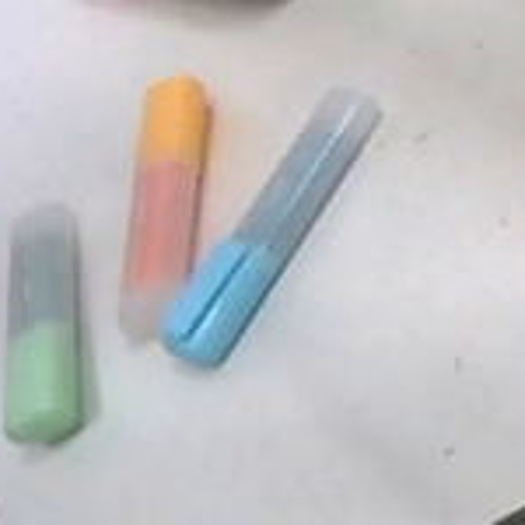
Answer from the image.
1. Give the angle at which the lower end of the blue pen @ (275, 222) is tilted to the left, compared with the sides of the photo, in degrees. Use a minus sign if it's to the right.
35
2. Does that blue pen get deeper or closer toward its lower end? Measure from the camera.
closer
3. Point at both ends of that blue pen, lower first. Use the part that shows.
(182, 358) and (364, 93)
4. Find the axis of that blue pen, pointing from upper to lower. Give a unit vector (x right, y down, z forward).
[-0.50, 0.83, -0.26]
